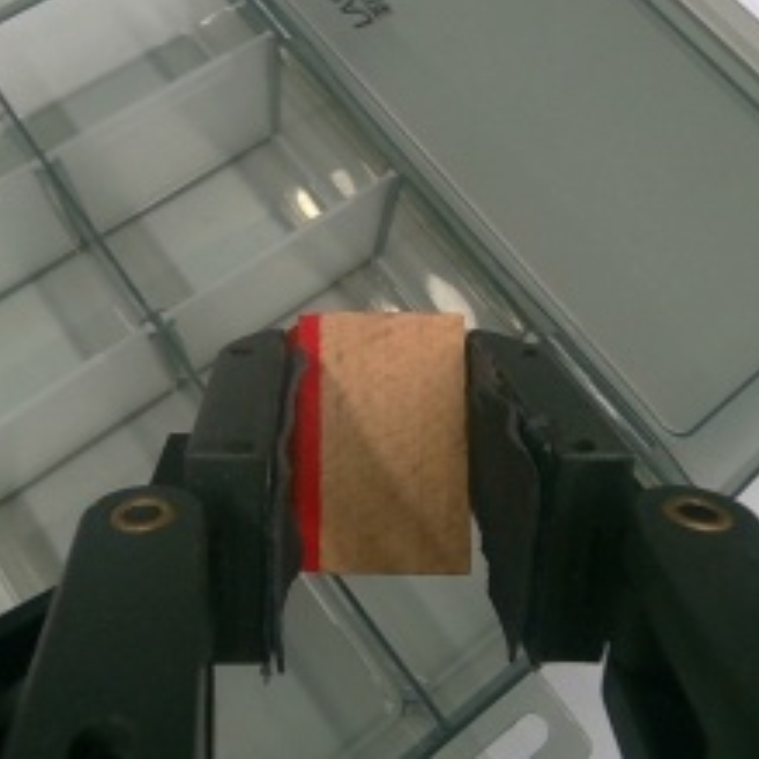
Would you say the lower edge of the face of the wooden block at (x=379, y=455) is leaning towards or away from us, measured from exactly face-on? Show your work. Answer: Normal (right, down, forward): (0.20, 0.17, -0.96)
Result: Away
